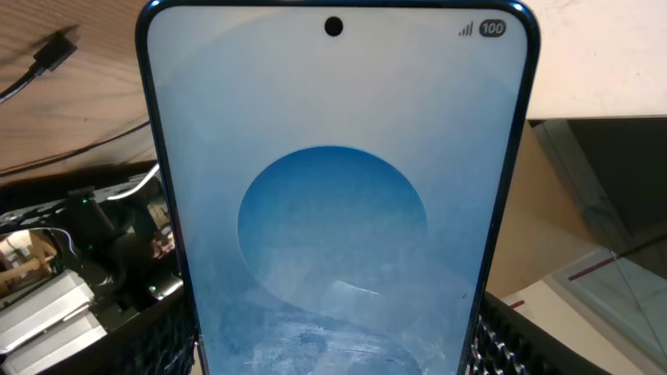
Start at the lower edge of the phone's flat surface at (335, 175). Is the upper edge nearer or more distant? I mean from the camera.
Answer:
nearer
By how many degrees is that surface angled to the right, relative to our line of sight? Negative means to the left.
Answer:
-1
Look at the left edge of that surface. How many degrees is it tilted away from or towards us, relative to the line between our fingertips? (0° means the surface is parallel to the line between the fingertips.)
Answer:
away from us by 1°
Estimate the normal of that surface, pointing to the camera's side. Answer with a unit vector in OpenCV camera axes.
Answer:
[-0.03, 0.37, -0.93]
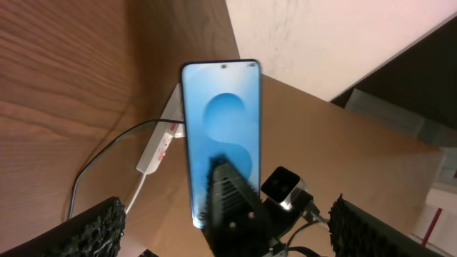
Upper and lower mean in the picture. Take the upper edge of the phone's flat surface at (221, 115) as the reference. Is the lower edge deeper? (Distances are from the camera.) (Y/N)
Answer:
Y
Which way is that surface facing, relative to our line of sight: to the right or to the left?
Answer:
to the right
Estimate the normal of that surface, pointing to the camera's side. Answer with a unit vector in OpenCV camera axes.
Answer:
[0.42, 0.21, -0.88]
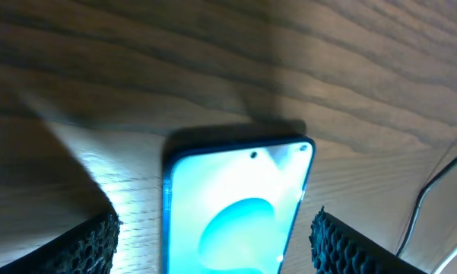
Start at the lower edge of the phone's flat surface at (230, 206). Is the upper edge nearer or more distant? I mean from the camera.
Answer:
nearer
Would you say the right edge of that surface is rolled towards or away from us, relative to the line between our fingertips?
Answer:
away from us
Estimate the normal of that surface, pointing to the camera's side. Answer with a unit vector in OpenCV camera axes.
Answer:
[0.47, 0.38, -0.79]
